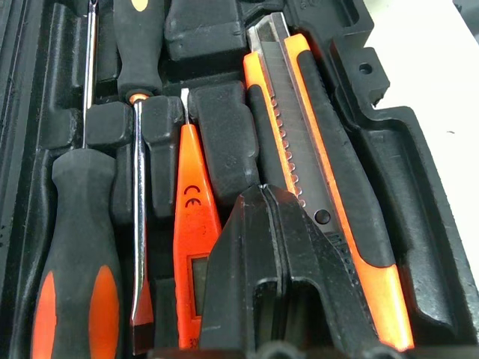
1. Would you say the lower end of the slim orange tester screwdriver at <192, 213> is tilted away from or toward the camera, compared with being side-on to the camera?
Toward the camera.
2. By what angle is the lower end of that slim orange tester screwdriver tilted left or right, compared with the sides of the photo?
0°.
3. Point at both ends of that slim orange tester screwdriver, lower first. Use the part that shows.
<192, 348> and <193, 89>
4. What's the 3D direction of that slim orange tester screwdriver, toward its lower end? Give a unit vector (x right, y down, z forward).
(0.05, 0.93, -0.37)
